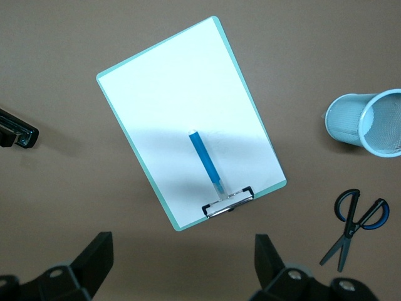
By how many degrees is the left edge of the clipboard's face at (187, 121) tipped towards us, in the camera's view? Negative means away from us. -5
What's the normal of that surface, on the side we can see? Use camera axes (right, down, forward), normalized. x=-0.03, y=0.17, z=-0.98
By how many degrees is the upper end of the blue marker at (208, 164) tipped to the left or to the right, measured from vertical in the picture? left by 26°
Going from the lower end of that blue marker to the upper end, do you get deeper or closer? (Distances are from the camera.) closer
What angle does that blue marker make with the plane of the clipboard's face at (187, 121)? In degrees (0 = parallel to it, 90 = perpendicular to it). 3°
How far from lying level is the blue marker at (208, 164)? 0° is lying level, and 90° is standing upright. 2°
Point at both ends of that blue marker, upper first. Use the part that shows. (191, 130) and (224, 199)
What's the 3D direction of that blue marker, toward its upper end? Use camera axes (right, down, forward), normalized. x=-0.43, y=-0.88, z=-0.19
